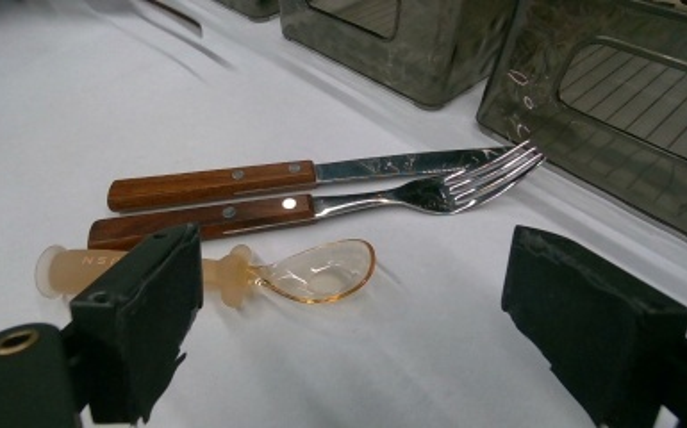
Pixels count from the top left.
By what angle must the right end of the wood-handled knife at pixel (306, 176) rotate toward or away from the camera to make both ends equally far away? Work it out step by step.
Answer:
Ends: right (504, 155); left (106, 197)
Axis, left to right (right, down, forward): (0.98, -0.12, 0.18)
Result: Turn it toward the camera by 7°.
